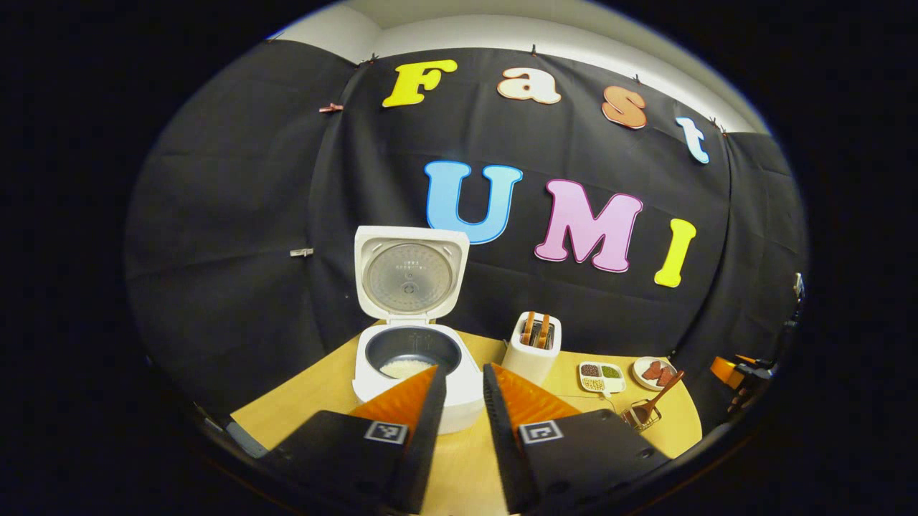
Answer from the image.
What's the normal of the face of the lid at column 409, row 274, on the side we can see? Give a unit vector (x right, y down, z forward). [0.26, 0.35, -0.90]
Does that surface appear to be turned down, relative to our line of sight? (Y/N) Y
